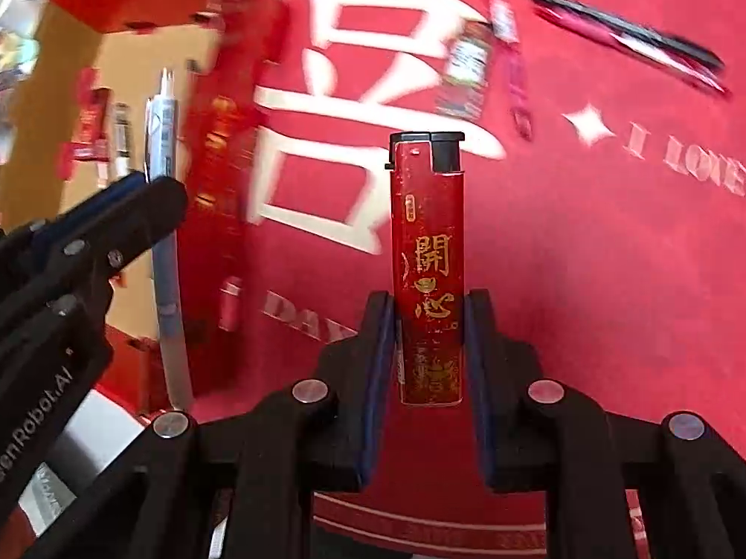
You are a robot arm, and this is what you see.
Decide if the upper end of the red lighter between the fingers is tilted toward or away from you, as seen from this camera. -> toward
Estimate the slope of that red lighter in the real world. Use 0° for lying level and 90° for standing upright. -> 11 degrees
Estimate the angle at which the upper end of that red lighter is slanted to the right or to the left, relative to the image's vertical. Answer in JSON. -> {"direction": "left", "degrees": 1}
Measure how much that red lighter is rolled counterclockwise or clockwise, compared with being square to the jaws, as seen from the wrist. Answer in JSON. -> {"direction": "CCW", "degrees": 1}
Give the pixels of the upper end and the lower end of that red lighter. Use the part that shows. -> x=426, y=131 and x=431, y=407
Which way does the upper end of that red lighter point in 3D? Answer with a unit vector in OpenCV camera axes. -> x=-0.03, y=-0.97, z=-0.24
